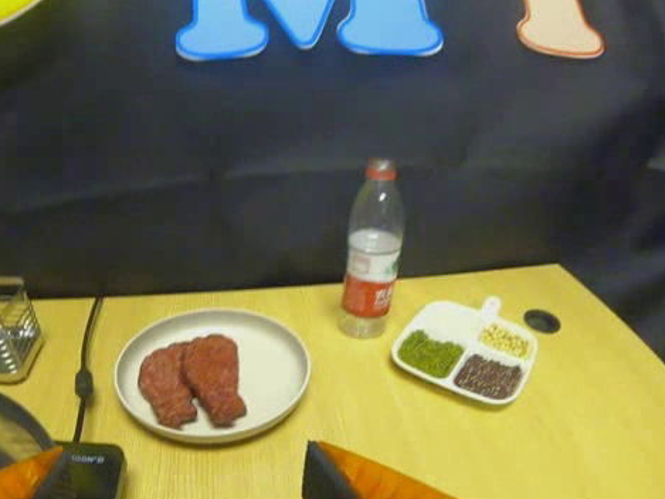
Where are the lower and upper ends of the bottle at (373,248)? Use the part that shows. (361,337) and (379,157)
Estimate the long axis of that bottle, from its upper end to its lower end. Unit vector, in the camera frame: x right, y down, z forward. [-0.07, 0.97, 0.24]
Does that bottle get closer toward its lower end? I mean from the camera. no
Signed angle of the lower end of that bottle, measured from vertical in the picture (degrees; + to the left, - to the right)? 6
